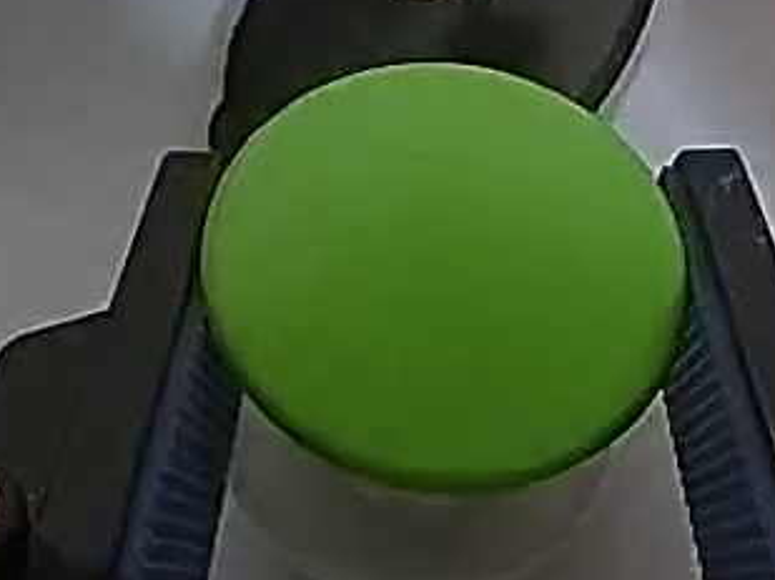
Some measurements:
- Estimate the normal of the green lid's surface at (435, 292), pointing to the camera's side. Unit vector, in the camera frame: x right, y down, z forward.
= (0.07, -0.40, -0.91)
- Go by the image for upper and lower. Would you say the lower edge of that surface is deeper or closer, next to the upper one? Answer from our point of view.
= Closer.
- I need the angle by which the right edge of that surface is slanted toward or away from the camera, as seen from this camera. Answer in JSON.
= {"direction": "away", "degrees": 6}
